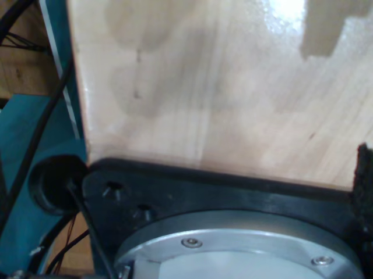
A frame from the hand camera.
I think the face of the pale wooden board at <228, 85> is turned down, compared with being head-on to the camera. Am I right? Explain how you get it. Normal (right, down, forward): x=-0.09, y=0.68, z=-0.73
Result: yep
